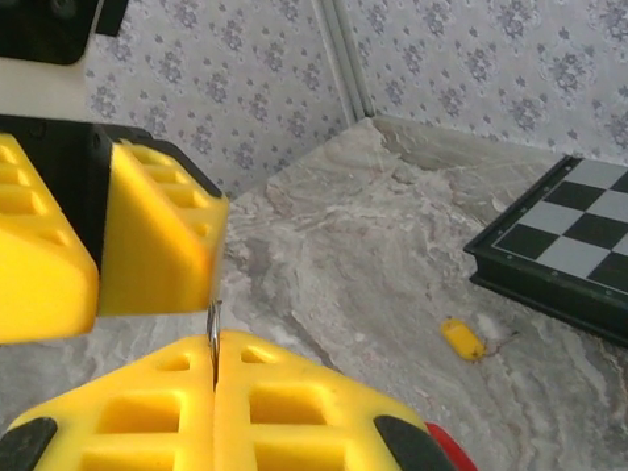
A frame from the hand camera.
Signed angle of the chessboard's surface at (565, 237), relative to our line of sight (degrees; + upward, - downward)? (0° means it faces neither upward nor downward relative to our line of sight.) 50
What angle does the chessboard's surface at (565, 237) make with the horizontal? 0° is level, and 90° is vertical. 0 degrees
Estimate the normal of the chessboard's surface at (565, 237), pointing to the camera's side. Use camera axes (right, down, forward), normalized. x=-0.27, y=-0.77, z=-0.58
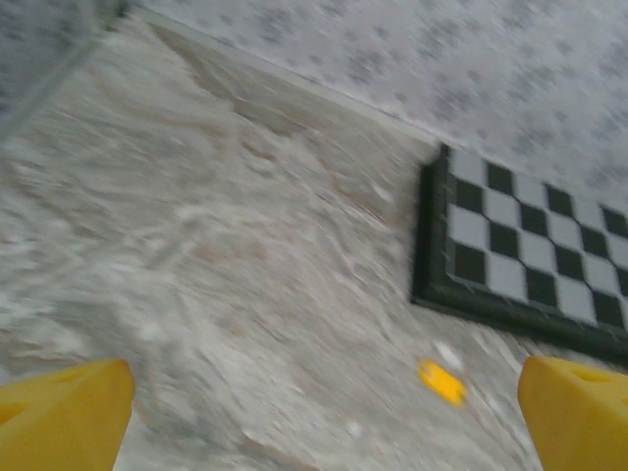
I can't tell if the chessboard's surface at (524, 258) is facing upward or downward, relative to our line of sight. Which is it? Up
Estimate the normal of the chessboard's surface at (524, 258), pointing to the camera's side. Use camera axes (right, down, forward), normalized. x=0.27, y=-0.45, z=-0.85
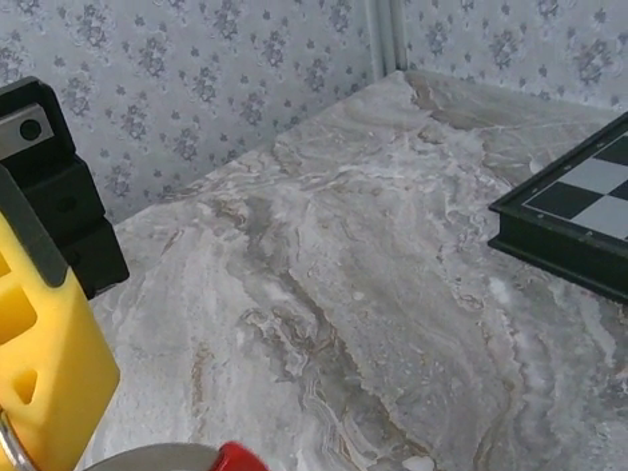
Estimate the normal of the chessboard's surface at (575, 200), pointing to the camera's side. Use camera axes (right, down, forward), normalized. x=-0.20, y=-0.79, z=-0.58
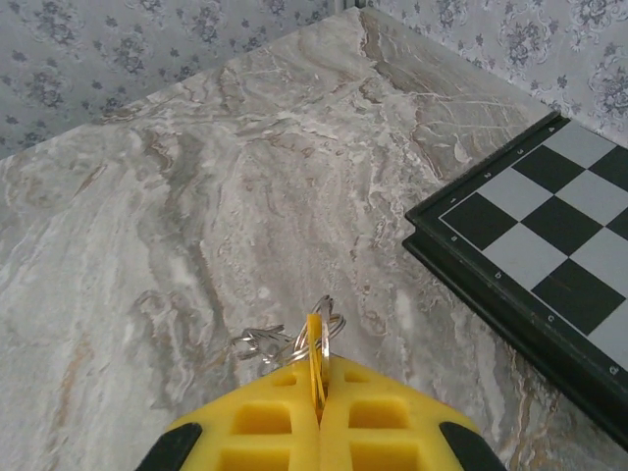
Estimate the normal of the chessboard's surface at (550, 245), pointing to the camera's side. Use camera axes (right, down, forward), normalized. x=-0.13, y=-0.57, z=-0.81
